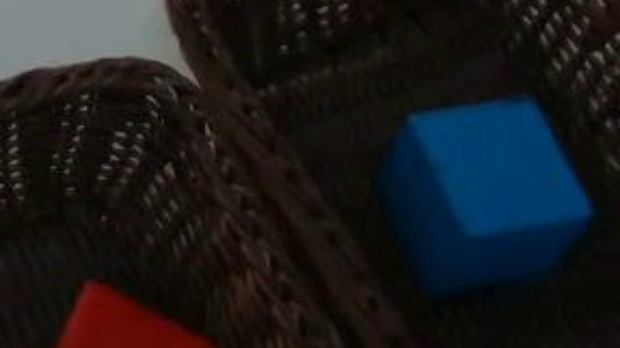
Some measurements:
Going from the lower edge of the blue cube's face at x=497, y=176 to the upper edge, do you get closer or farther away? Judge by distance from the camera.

farther away

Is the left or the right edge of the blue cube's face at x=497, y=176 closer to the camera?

left

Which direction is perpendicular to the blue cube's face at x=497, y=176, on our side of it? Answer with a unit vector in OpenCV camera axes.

[0.23, -0.46, -0.86]

